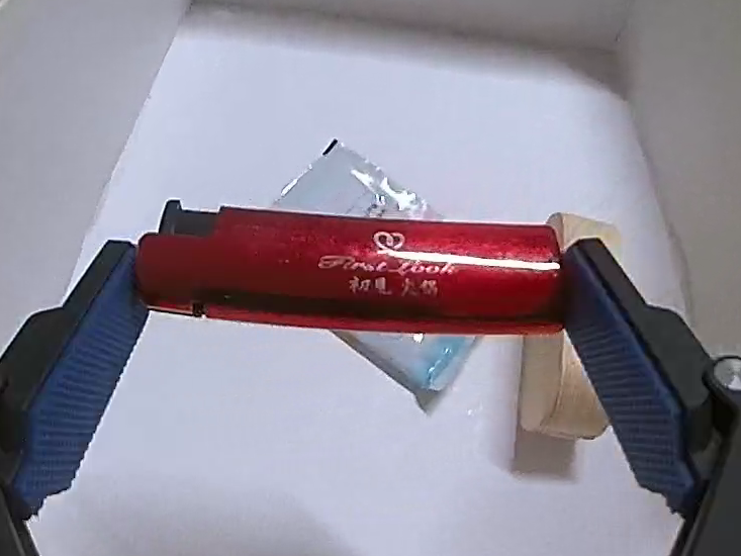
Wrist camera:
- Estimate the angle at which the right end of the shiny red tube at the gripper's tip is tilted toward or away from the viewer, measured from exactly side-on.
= away from the viewer by 2°
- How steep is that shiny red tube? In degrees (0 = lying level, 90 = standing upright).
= 2°
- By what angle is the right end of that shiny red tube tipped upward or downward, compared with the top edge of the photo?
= downward by 4°
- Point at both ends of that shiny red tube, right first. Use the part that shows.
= 564,283 and 137,252
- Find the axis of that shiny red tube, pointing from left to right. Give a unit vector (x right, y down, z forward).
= [1.00, 0.07, 0.07]
